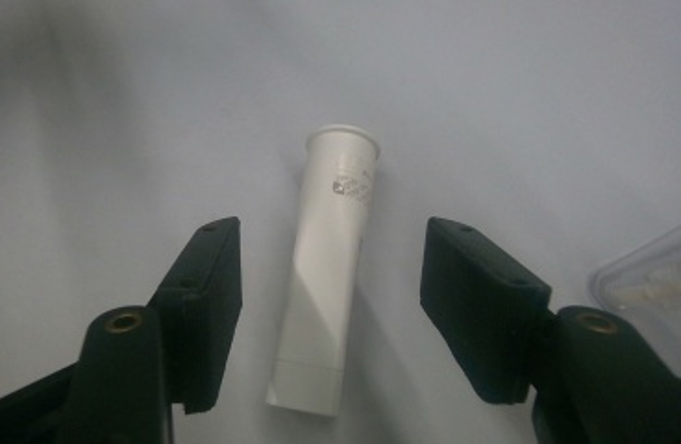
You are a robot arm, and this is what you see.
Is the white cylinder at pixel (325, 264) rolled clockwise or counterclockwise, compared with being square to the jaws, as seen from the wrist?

Clockwise.

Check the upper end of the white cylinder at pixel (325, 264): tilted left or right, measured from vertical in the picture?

Right.

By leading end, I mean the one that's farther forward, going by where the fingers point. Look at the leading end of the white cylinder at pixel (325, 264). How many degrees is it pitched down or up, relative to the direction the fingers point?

51° up.

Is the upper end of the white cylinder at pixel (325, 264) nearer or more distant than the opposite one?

More distant.

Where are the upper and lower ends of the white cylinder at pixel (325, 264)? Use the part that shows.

(348, 126) and (300, 410)

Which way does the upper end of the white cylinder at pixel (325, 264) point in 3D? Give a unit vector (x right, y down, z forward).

(0.14, -0.91, 0.38)

